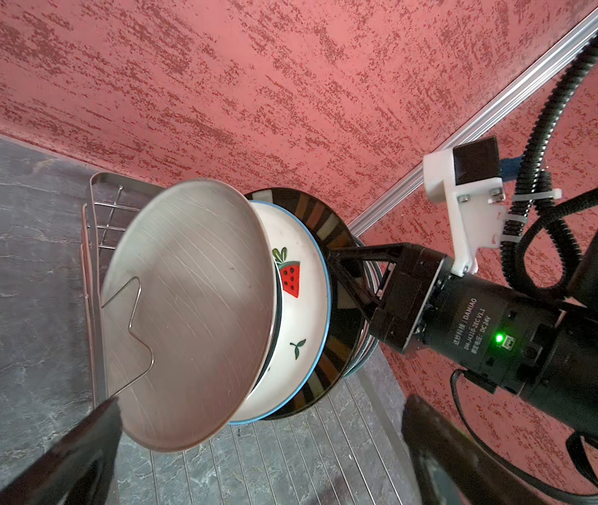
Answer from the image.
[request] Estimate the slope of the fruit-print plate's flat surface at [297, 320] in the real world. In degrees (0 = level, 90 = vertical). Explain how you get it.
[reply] Normal (right, down, forward): [-0.25, -0.30, -0.92]
Up: [0.68, -0.58, -0.45]
Result: 66°.
